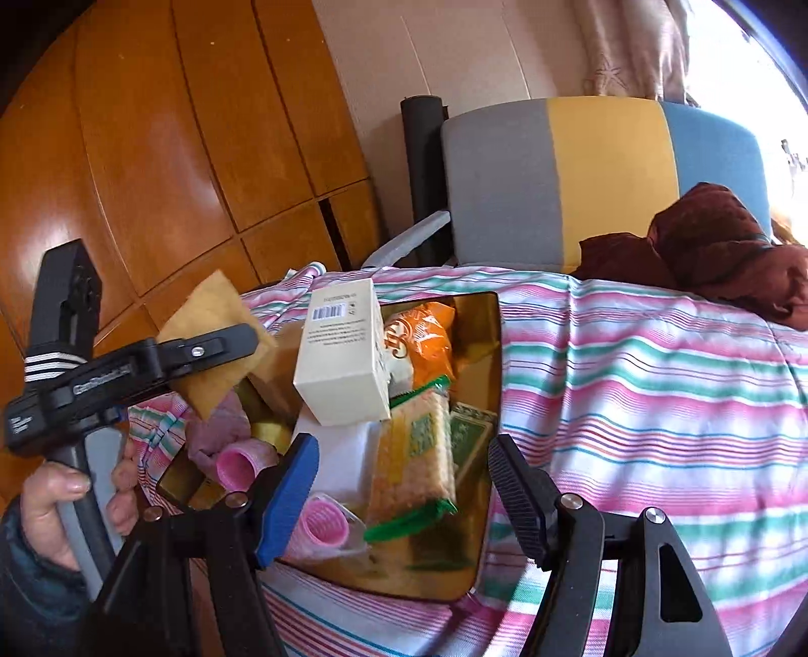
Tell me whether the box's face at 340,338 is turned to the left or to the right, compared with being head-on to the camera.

Left.

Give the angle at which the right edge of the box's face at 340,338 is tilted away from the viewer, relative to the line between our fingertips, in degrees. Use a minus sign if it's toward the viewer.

-8

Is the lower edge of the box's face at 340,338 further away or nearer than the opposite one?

Nearer.

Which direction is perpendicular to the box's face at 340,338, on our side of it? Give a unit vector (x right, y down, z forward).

(-0.12, -0.71, -0.70)

